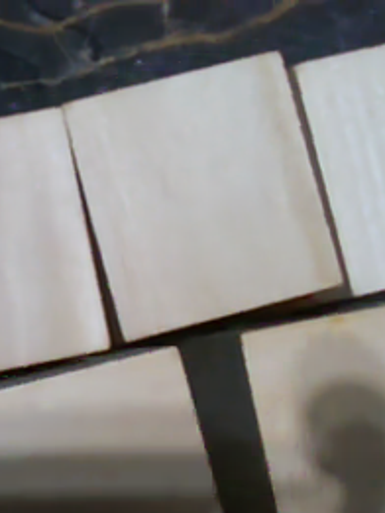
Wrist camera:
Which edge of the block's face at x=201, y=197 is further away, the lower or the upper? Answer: The upper edge.
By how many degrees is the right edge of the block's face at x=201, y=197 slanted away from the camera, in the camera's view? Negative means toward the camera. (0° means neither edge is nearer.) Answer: 23
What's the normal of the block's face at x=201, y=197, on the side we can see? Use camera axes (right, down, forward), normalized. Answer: x=0.38, y=-0.13, z=-0.91
